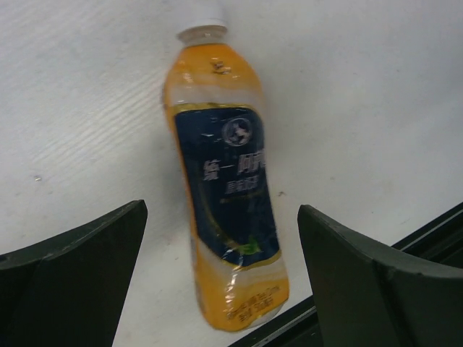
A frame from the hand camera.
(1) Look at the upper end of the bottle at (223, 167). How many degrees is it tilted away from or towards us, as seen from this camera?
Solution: 11° towards
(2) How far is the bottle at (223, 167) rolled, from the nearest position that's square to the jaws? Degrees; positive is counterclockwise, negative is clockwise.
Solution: 13
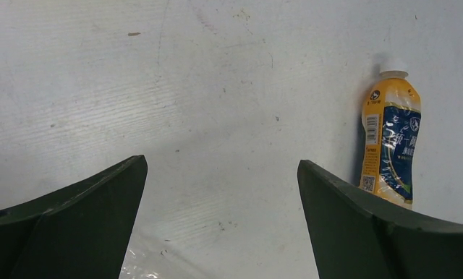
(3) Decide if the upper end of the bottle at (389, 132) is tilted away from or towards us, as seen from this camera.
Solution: away
